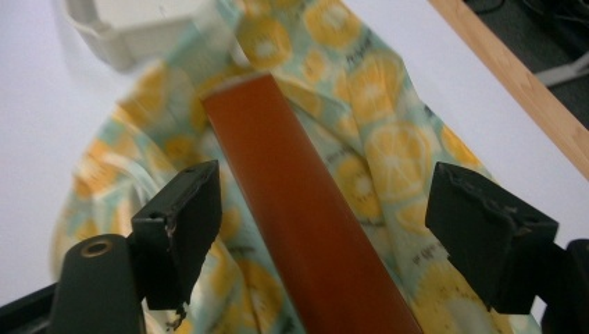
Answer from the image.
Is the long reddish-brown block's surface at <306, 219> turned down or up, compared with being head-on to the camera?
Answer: Up
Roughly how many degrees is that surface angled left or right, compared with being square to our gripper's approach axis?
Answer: Right by 4°
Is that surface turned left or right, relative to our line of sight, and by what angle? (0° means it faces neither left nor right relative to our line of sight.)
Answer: Right by 6°
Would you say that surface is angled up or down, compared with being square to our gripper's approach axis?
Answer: Up
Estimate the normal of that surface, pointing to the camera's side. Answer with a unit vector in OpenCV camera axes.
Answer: (0.06, -0.40, -0.92)
